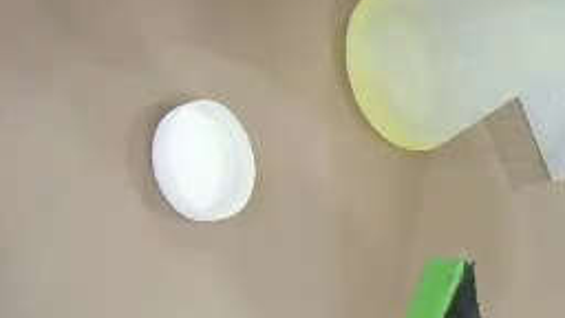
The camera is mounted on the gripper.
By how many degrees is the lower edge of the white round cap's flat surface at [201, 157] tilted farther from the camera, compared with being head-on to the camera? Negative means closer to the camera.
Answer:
-12
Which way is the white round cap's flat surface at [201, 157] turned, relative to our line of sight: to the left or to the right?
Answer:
right
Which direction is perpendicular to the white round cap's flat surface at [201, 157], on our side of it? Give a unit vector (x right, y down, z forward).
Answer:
[0.68, -0.17, -0.71]
